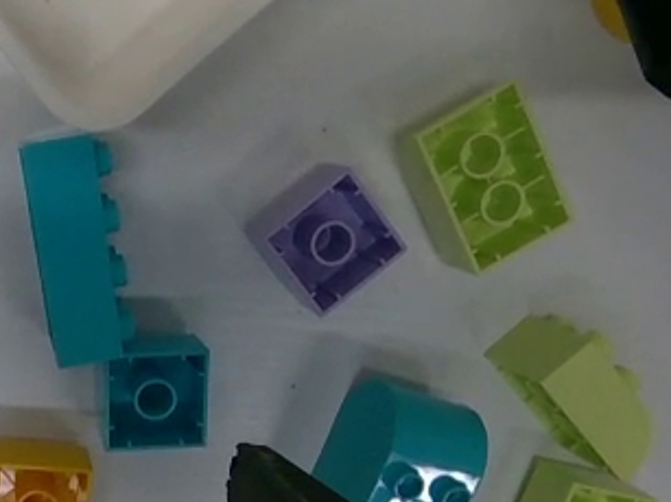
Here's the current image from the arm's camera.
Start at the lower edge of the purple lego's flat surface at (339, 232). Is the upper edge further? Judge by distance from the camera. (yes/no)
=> No
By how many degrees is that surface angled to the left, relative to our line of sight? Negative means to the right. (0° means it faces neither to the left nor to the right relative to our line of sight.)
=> -14
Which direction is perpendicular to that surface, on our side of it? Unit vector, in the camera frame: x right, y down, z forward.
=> x=0.24, y=0.21, z=-0.95
